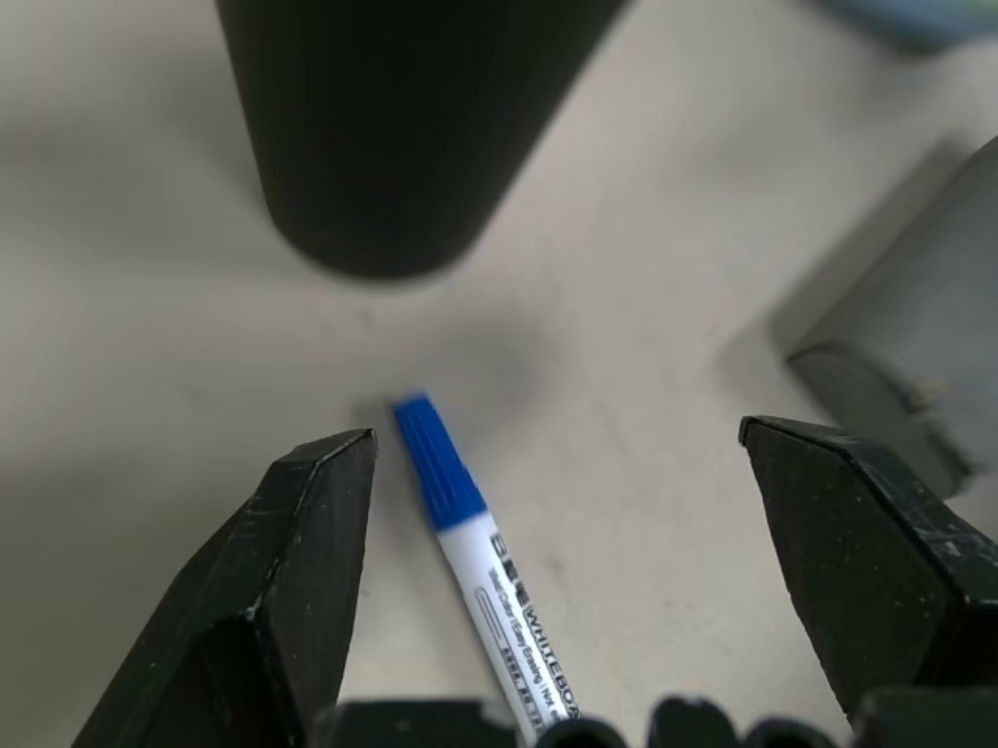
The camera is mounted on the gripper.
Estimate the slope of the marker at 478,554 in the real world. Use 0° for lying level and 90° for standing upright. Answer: 3°
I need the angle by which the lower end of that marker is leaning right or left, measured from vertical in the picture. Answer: Right by 23°
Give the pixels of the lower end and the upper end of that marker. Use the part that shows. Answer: 554,732 and 412,397
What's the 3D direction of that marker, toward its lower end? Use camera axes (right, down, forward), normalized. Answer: x=0.41, y=0.88, z=-0.23
